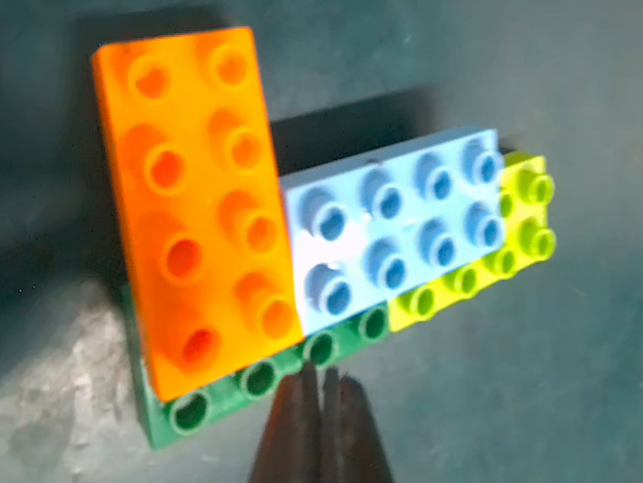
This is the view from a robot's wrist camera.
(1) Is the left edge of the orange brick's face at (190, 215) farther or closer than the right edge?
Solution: closer
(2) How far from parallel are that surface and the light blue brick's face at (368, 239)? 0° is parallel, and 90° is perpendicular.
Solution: 8°
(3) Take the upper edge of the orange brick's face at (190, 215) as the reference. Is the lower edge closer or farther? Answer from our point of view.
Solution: farther
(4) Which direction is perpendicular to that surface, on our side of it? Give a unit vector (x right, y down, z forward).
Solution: x=0.42, y=0.20, z=-0.89
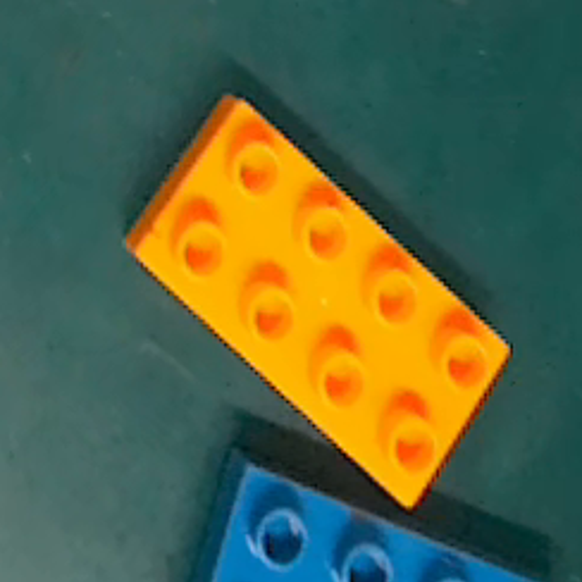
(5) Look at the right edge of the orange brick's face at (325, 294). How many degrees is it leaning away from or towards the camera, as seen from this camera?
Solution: 20° away
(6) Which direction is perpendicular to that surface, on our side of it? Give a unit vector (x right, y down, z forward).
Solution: x=0.31, y=0.18, z=-0.93
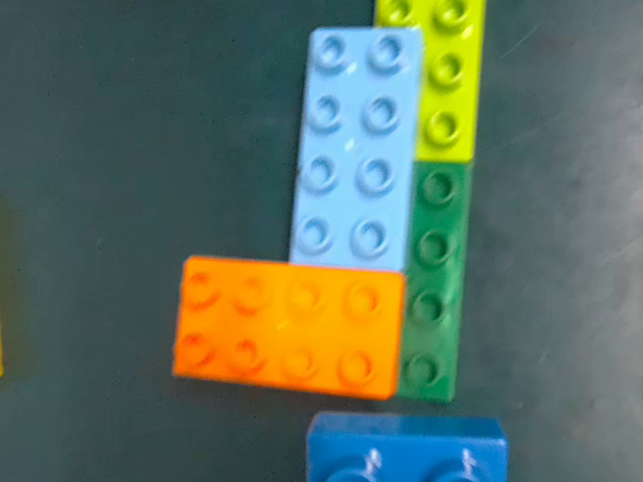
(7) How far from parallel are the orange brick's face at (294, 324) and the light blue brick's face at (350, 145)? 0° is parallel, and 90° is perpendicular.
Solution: 3°
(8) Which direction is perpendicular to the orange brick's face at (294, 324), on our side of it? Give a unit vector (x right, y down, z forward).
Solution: x=-0.31, y=-0.15, z=-0.94
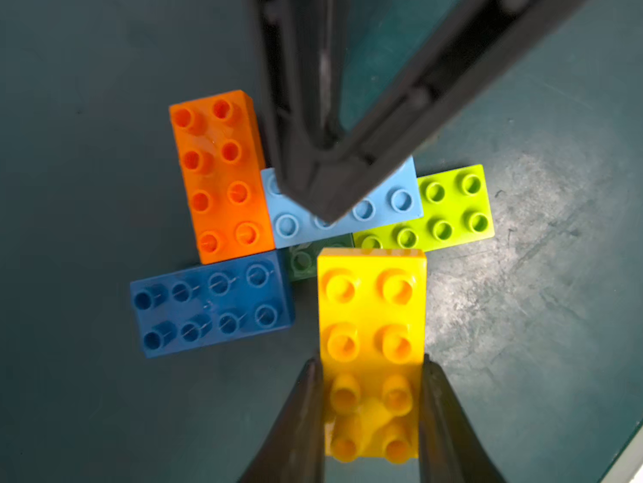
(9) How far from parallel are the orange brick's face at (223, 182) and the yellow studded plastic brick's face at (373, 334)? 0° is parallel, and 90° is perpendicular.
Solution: 4°
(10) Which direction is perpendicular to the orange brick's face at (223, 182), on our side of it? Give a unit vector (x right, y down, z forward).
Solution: x=-0.18, y=0.09, z=-0.98
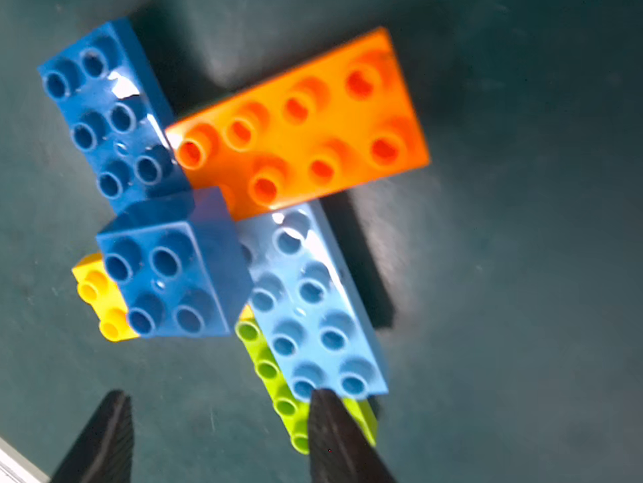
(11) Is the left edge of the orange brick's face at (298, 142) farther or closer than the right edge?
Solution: farther
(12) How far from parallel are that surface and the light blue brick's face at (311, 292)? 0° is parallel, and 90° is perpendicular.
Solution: 5°
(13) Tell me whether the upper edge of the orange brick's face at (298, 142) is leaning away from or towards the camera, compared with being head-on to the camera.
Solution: towards
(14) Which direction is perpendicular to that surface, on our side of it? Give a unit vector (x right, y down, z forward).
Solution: x=-0.15, y=0.46, z=-0.88
